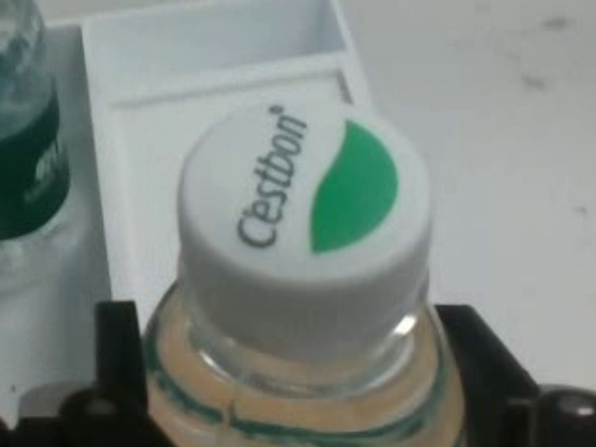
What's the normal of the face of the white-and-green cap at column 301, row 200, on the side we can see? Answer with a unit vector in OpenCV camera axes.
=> x=0.06, y=-0.61, z=-0.79
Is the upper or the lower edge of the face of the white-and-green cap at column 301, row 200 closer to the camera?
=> Lower
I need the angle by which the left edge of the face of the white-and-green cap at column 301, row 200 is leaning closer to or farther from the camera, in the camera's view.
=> Closer by 4 degrees
